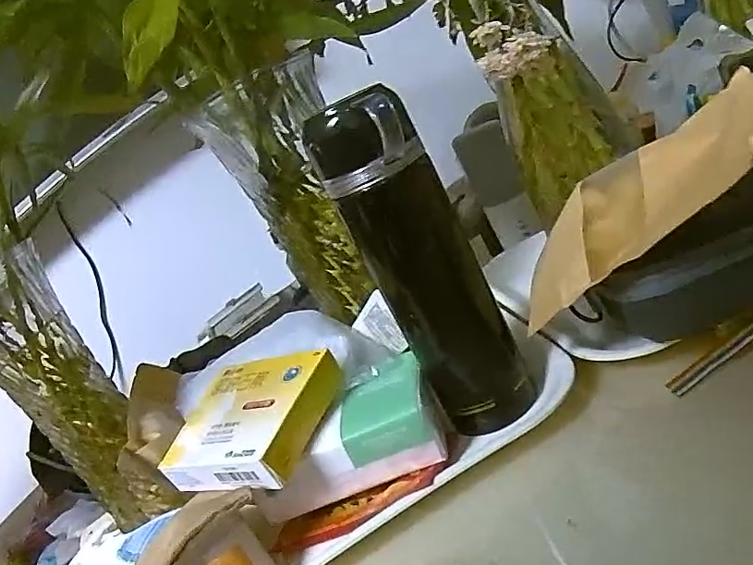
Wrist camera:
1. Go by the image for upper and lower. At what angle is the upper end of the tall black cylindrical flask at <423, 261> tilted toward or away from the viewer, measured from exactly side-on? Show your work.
Ends: upper <345, 98>; lower <503, 427>
Axis, lower to upper (right, down, forward): x=-0.45, y=-0.85, z=-0.28
Result: toward the viewer by 18 deg
